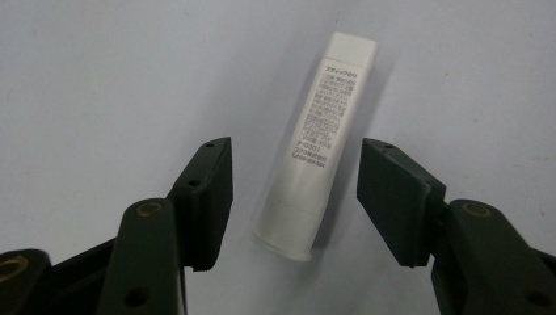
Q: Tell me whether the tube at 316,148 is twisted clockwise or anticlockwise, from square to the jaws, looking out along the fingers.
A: Clockwise.
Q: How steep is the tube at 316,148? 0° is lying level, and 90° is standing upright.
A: 3 degrees.
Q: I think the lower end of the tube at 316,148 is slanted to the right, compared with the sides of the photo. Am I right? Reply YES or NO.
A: NO
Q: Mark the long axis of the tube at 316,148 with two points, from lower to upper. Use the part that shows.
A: 279,254 and 354,35
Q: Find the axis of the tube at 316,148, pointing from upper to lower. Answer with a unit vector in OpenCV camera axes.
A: (-0.33, 0.94, -0.04)
